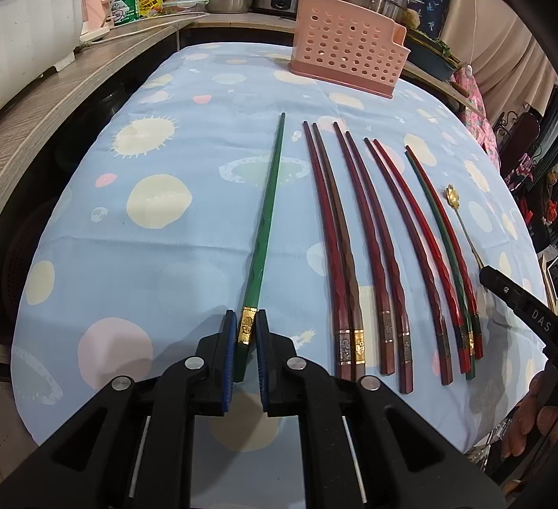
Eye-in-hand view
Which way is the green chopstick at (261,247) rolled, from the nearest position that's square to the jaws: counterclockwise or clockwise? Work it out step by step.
Ends: upper (283,112); lower (235,381)
Axis, lower to upper (right, down, forward): [0.12, -0.87, 0.47]
Fingers: [-0.14, -0.27, 0.95]
Result: Clockwise.
